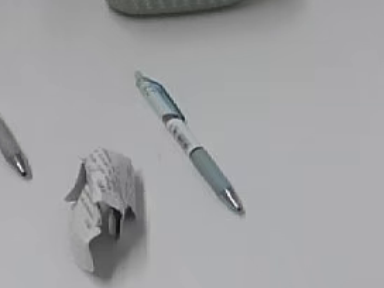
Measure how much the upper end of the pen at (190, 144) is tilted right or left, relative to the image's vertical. 36° left
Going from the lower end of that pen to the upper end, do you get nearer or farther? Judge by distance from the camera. farther
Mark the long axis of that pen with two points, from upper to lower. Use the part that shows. (138, 71) and (241, 214)
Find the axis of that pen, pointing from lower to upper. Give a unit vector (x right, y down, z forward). (-0.43, -0.60, 0.67)
